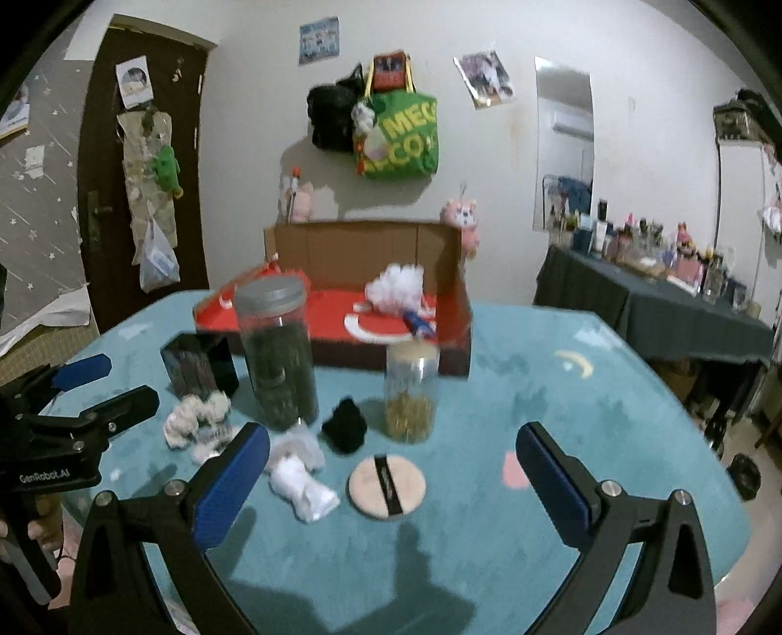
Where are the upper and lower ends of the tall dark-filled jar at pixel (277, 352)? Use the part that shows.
(267, 274) and (292, 429)
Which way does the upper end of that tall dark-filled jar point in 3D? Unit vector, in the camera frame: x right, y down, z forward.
x=0.03, y=-0.92, z=-0.39
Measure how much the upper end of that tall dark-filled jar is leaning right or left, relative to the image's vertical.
Left by 9°
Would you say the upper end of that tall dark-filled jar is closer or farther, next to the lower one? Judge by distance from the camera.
Closer
